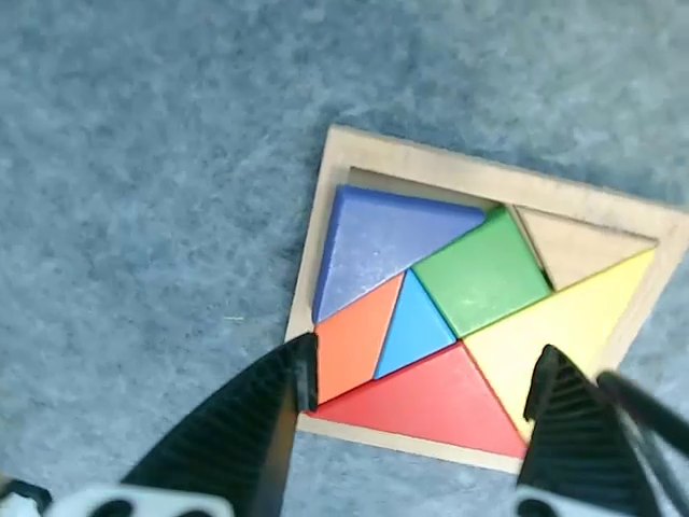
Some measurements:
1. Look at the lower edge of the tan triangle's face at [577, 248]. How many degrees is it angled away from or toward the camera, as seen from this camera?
Away from the camera by 25°
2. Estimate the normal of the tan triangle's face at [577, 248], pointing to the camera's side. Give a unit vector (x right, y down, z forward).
(-0.05, 0.41, -0.91)
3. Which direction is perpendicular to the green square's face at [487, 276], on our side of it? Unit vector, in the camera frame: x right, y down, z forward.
(-0.04, 0.41, -0.91)
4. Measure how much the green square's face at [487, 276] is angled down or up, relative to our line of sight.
Down by 27°
